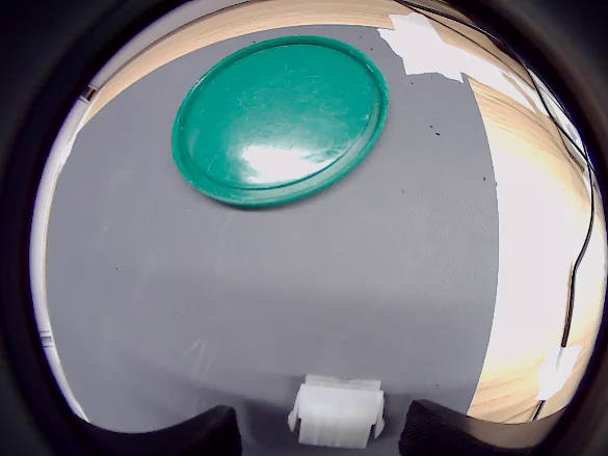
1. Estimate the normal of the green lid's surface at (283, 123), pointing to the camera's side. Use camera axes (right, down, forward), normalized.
(-0.17, -0.15, -0.97)
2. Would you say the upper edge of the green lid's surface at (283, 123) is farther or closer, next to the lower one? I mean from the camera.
farther
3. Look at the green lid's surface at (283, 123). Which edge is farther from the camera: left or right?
the left edge
